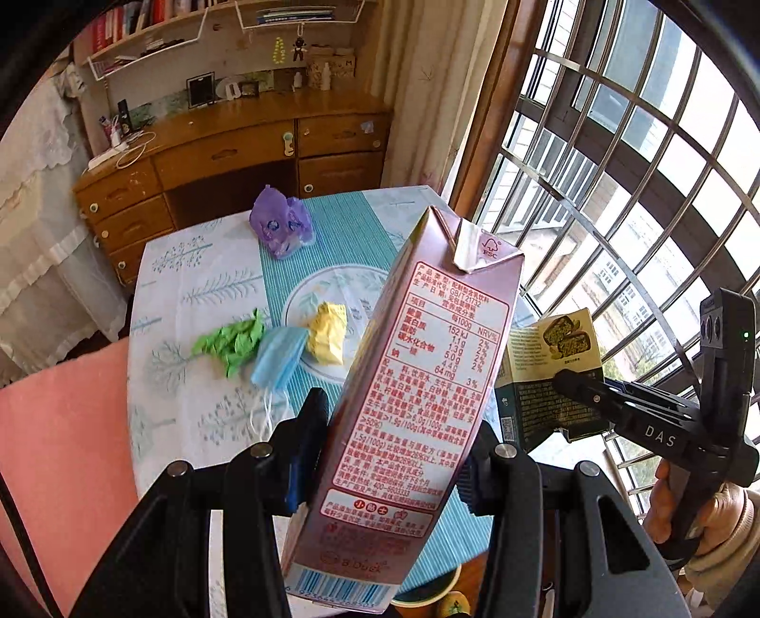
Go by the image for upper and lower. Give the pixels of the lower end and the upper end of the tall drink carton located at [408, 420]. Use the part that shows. [319, 607] and [477, 219]
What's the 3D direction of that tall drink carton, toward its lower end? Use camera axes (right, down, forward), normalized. [-0.37, 0.89, -0.26]
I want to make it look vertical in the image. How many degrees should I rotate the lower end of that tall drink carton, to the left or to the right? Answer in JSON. {"turn": "right", "degrees": 22}
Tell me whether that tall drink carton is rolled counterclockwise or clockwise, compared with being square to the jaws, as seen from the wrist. CW.
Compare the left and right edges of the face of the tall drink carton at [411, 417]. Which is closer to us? The left edge.
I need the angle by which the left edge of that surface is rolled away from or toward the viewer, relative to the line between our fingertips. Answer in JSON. {"direction": "toward", "degrees": 5}
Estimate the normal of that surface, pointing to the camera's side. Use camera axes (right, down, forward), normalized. [0.10, -0.24, -0.97]
